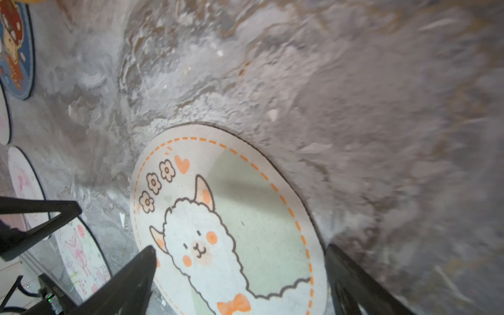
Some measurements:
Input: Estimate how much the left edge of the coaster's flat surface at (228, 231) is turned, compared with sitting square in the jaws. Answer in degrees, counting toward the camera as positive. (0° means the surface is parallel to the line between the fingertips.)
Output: -27
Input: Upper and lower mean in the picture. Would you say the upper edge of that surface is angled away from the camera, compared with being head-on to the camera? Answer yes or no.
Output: No.
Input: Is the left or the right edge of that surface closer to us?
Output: Right.
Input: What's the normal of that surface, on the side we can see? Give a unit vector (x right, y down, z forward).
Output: (-0.41, 0.21, -0.89)
